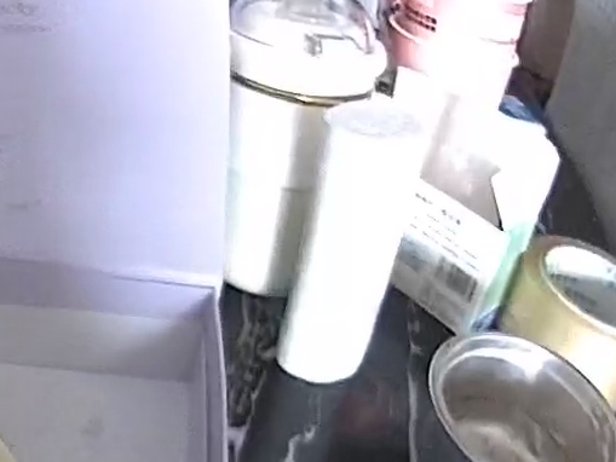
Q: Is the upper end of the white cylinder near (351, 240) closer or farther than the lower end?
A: closer
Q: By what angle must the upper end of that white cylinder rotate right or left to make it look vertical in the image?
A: turn it left by 13 degrees
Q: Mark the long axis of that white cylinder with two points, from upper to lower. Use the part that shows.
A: (380, 96) and (313, 383)
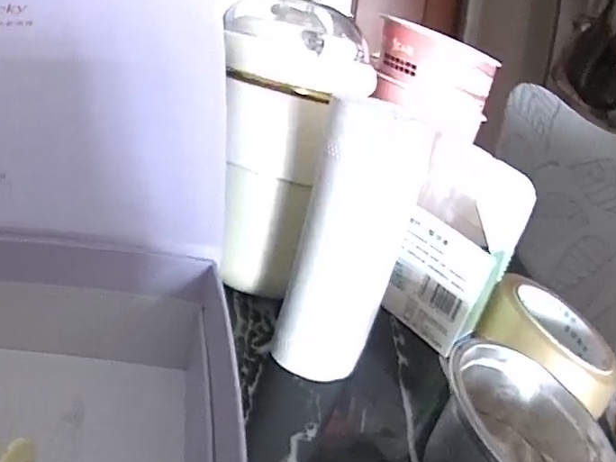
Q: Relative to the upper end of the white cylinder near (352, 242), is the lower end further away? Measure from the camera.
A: yes
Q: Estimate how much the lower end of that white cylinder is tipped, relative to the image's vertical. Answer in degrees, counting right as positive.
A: -19
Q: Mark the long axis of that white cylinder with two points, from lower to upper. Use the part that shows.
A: (300, 377) and (392, 104)
